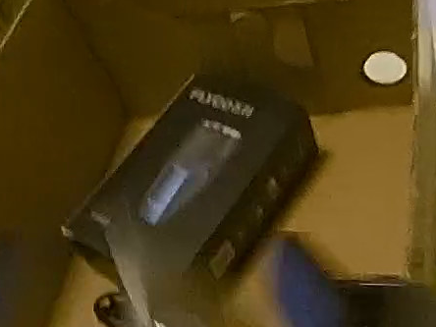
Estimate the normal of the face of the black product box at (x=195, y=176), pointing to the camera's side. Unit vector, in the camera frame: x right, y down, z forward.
x=-0.26, y=-0.61, z=-0.75
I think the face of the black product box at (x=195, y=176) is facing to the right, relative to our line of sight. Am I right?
no
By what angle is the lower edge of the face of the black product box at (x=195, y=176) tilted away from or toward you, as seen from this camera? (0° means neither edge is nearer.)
toward by 38°
